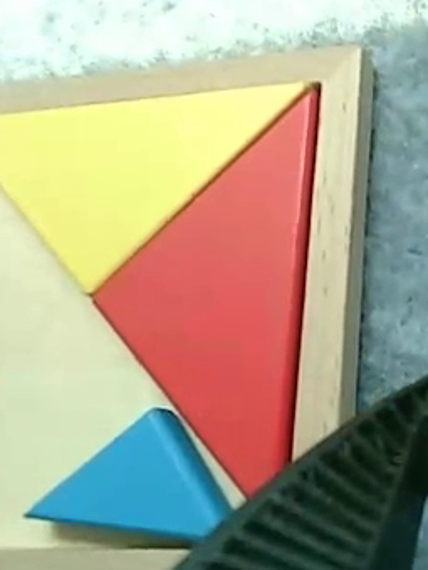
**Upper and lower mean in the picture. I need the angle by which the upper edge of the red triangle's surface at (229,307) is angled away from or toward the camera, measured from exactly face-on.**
Away from the camera by 16°.

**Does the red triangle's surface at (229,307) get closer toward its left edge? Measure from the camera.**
Nope.

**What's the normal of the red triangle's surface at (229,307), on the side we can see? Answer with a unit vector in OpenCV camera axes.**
x=-0.50, y=-0.26, z=-0.82

